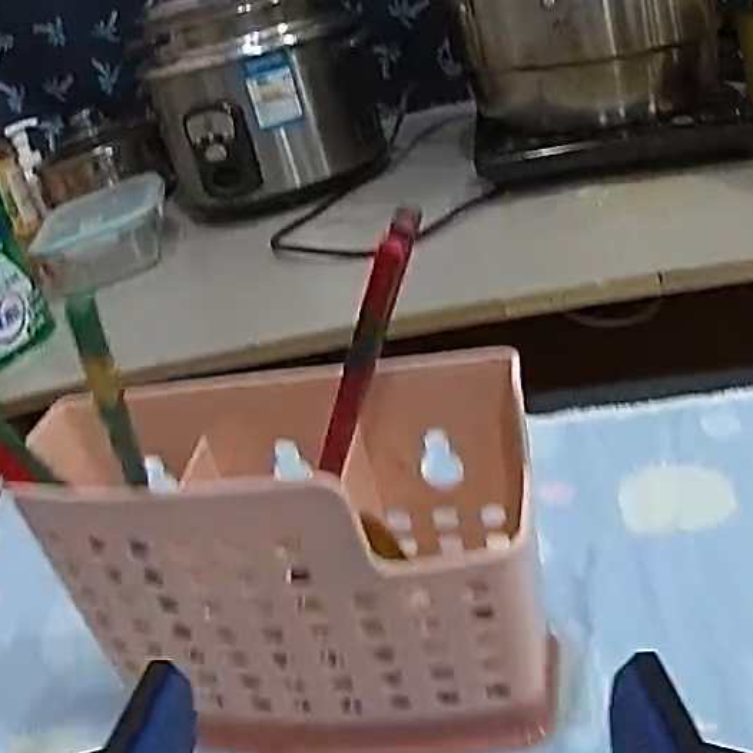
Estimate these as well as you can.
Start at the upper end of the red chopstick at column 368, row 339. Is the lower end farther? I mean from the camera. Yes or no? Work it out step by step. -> Ends: lower column 328, row 474; upper column 409, row 206
Axis, upper to lower (right, down, forward): (-0.24, 0.77, 0.59)
Result: yes
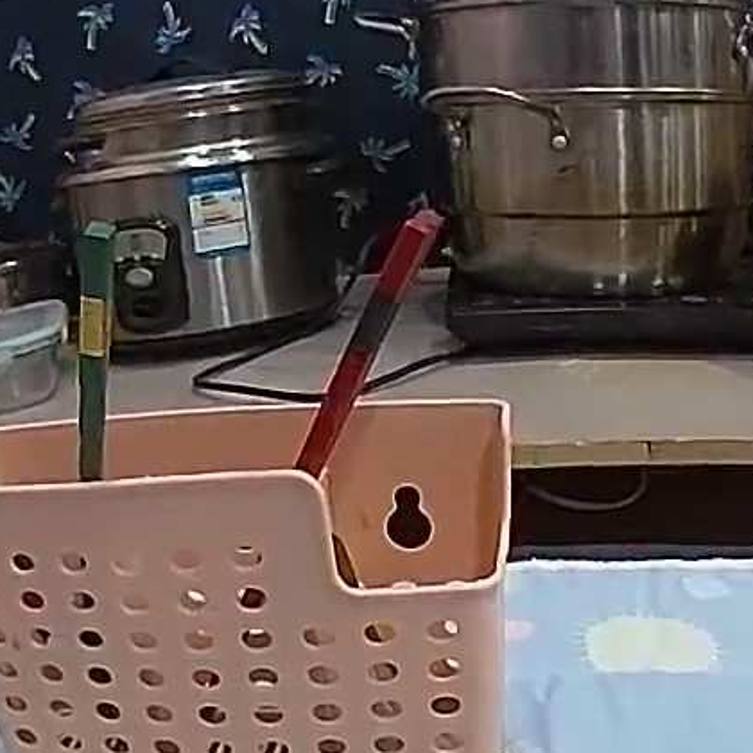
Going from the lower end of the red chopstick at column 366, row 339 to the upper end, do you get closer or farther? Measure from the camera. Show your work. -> Ends: upper column 429, row 207; lower column 306, row 472
Axis, lower to upper (right, down, forward): (0.38, -0.84, -0.39)
Result: closer
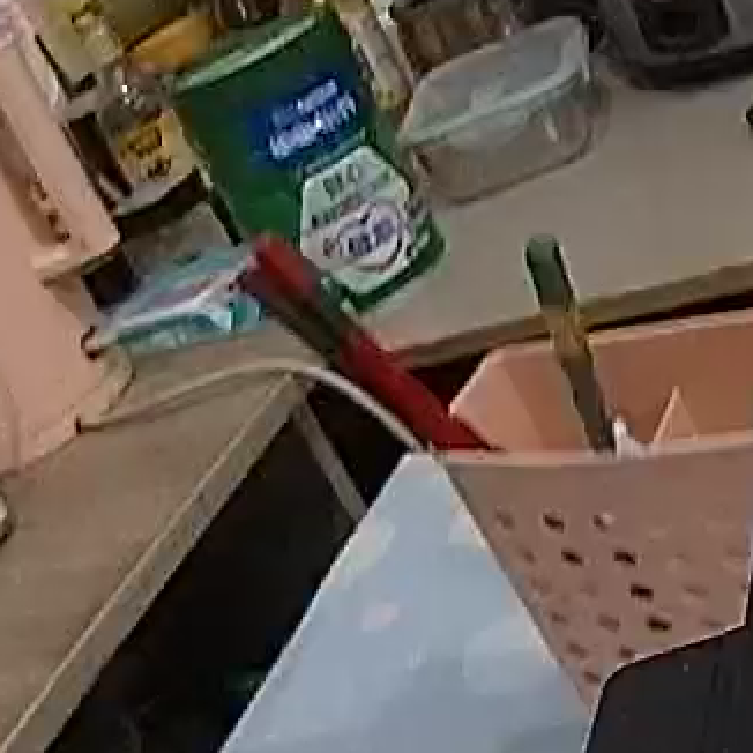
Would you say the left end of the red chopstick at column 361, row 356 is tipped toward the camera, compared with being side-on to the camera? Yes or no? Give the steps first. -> Ends: left column 247, row 247; right column 479, row 462
Axis, right to left (right, down, forward): (-0.71, -0.64, -0.31)
Result: yes
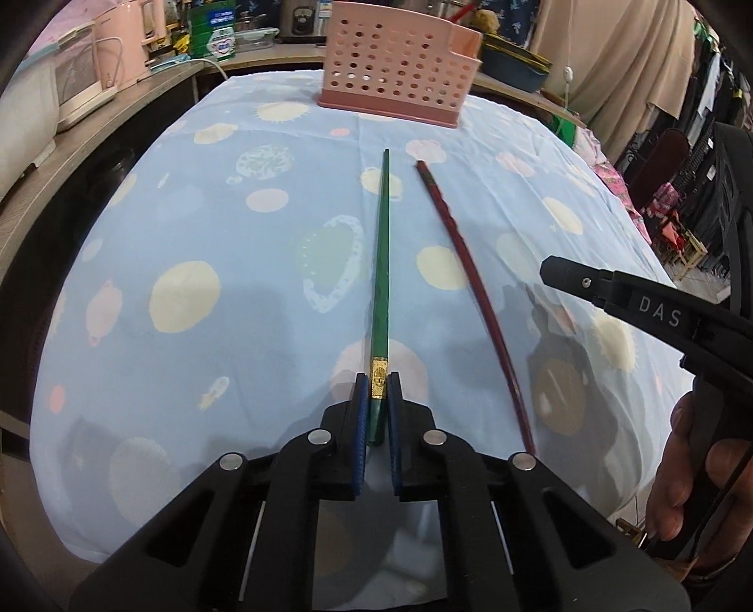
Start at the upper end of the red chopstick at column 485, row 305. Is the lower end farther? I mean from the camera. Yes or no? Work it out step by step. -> Ends: lower column 532, row 456; upper column 417, row 161
Axis, upper to lower (right, down, forward): (0.18, 0.85, -0.49)
Result: no
